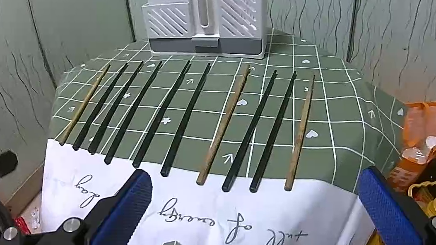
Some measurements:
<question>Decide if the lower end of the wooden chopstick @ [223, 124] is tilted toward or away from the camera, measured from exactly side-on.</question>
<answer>Toward the camera.</answer>
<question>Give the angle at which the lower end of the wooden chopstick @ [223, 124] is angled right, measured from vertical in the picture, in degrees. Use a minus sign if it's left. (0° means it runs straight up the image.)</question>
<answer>-23</answer>
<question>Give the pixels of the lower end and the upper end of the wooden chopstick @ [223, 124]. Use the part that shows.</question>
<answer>[198, 184] and [249, 64]</answer>
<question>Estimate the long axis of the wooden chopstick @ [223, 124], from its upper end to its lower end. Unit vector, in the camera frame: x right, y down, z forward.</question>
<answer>(-0.31, 0.68, -0.67)</answer>
